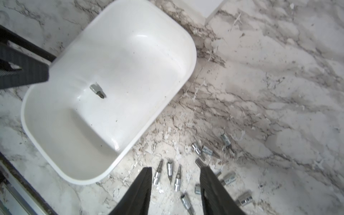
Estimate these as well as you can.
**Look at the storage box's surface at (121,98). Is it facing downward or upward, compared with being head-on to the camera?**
upward

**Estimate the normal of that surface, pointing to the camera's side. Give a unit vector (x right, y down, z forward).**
(-0.05, -0.14, -0.99)

